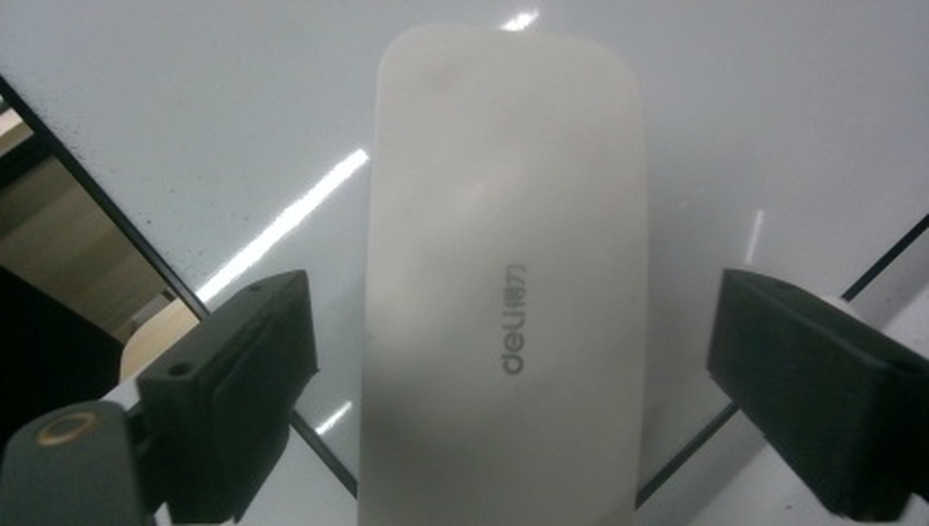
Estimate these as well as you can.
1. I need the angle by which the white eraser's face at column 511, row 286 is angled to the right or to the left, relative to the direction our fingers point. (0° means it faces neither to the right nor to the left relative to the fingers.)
to the right by 3 degrees
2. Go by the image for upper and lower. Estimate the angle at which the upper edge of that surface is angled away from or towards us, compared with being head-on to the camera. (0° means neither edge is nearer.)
away from us by 3 degrees
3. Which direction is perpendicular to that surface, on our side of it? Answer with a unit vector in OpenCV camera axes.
x=0.05, y=-0.10, z=-0.99
